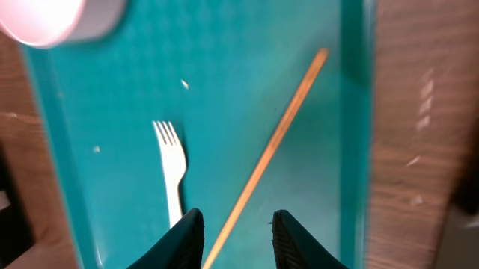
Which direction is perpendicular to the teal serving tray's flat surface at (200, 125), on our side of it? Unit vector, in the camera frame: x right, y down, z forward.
[-0.35, 0.24, -0.91]
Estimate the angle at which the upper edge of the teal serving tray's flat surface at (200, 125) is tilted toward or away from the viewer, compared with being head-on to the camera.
14 deg toward the viewer
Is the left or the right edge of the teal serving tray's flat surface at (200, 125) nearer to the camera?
the right edge
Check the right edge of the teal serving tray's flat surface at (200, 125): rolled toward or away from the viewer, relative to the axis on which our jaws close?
toward the viewer
